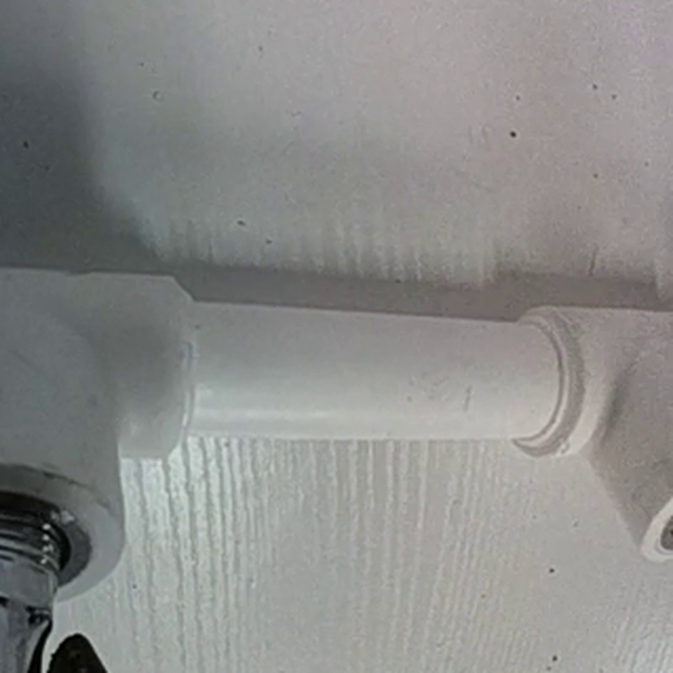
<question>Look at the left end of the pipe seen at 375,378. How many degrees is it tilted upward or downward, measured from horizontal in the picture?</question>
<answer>up by 3°</answer>
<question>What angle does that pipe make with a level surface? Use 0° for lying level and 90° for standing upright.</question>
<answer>2°</answer>
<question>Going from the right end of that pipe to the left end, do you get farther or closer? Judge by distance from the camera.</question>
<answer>closer</answer>
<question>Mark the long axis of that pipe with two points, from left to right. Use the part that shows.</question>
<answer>190,366 and 560,388</answer>
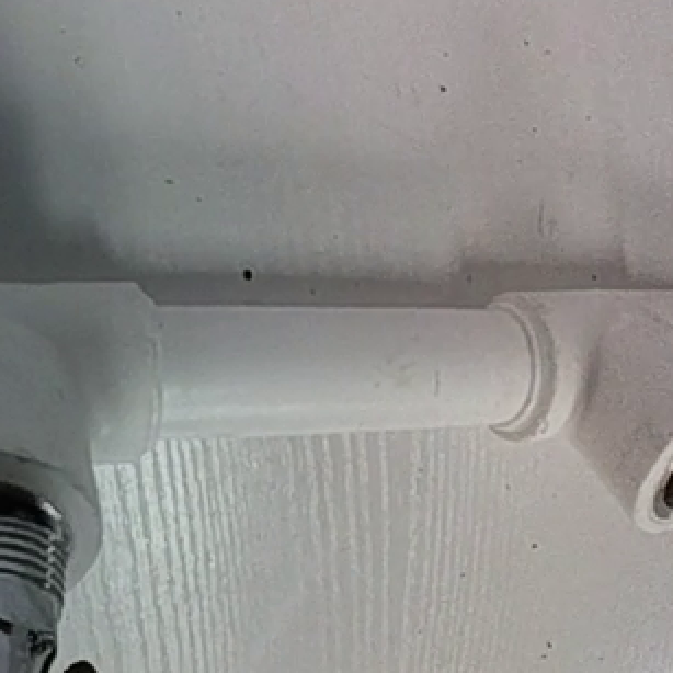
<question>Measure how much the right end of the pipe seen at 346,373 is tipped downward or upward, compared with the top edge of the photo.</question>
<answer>up by 2°</answer>
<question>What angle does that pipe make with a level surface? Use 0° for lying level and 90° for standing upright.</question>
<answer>5°</answer>
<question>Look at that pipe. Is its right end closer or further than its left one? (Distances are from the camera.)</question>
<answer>further</answer>
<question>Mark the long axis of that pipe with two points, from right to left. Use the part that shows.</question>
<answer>531,364 and 161,379</answer>
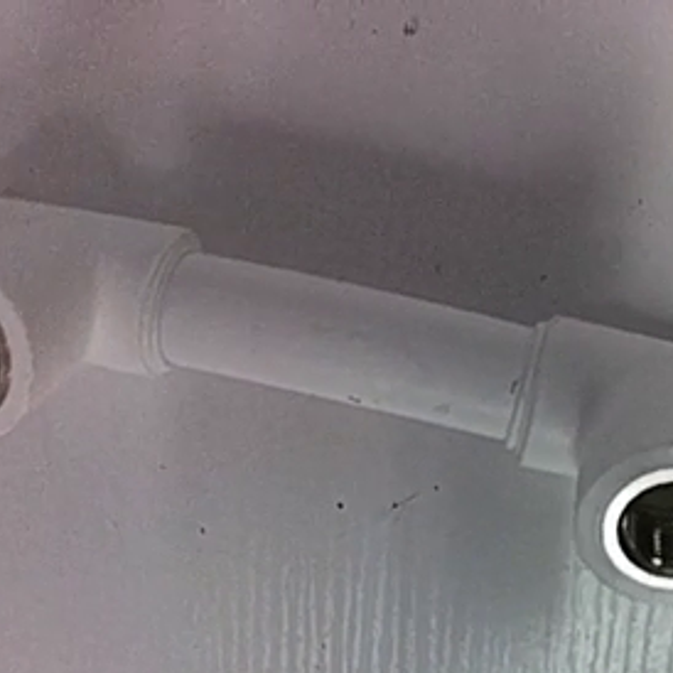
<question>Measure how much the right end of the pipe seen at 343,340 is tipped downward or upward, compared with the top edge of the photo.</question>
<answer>down by 13°</answer>
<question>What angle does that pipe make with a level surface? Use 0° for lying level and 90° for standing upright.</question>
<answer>1°</answer>
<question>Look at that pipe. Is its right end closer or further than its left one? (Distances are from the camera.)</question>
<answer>closer</answer>
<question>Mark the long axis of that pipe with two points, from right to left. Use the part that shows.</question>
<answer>521,383 and 163,301</answer>
